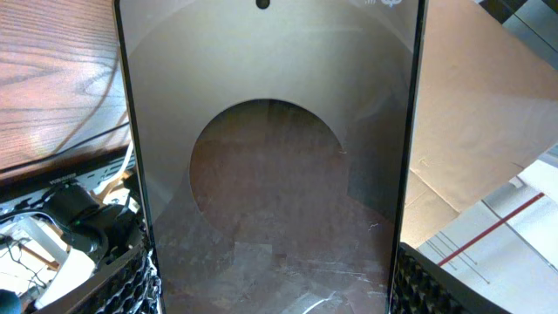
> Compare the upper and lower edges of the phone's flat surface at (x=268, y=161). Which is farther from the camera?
The lower edge
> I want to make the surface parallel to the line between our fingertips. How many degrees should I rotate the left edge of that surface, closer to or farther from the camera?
Turn it 3 degrees closer to the camera
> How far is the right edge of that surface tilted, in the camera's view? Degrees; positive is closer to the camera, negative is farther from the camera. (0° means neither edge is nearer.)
5
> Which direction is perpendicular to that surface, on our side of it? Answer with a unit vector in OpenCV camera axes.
[-0.05, 0.28, -0.96]
